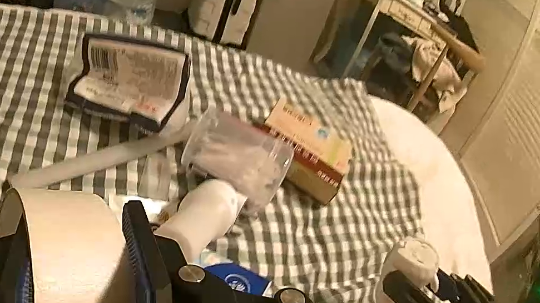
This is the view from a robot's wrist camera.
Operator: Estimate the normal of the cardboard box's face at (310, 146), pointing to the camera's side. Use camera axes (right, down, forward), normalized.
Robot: x=0.38, y=-0.60, z=-0.70
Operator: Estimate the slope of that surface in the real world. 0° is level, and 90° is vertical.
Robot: 6 deg
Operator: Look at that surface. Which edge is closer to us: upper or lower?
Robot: The lower edge
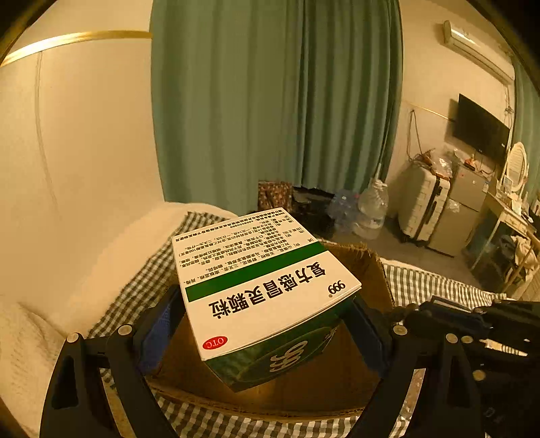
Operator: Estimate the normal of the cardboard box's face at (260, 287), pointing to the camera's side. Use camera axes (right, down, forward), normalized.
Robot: x=0.00, y=-0.82, z=-0.58
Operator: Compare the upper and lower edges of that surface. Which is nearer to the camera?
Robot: The lower edge
